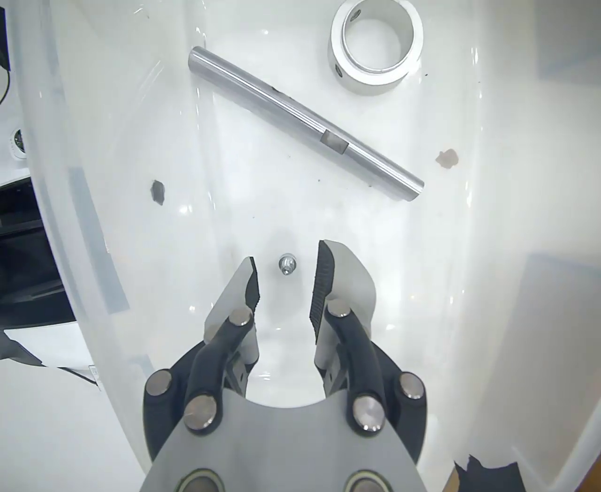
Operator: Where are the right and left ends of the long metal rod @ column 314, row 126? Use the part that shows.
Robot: column 421, row 191 and column 189, row 56
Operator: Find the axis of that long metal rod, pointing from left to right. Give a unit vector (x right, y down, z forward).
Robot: x=0.87, y=0.48, z=0.11
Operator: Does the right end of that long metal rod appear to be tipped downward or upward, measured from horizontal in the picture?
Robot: down
